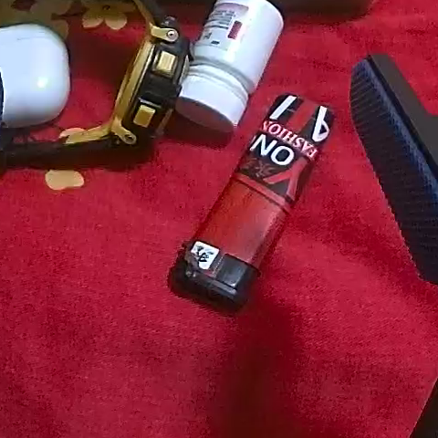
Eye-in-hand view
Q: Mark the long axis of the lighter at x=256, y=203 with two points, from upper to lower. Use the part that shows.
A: x=311, y=99 and x=197, y=303
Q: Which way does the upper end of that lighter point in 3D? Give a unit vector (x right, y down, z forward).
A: (0.45, -0.79, 0.42)
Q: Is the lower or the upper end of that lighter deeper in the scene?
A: The upper end
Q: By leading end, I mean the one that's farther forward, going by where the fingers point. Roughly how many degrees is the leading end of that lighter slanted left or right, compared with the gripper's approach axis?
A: Right by 31°
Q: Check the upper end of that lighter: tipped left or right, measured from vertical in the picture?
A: Right
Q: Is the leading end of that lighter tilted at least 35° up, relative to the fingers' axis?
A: No
